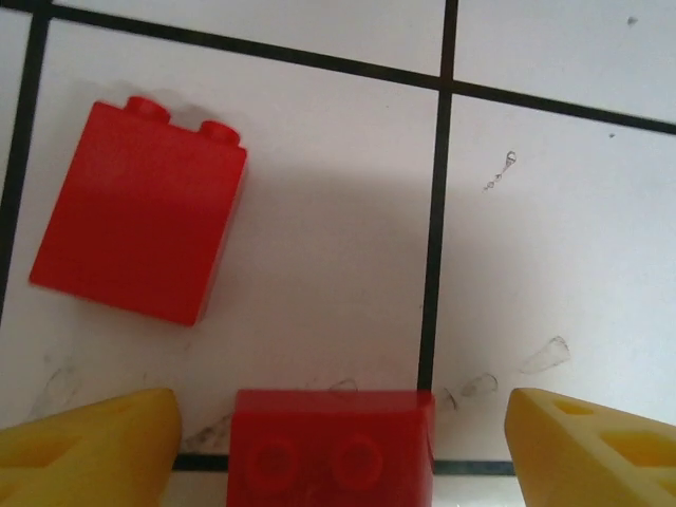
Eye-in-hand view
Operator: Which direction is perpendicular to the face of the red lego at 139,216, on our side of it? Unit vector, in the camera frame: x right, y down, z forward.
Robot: [0.18, -0.08, -0.98]
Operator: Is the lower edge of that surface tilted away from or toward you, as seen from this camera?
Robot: toward
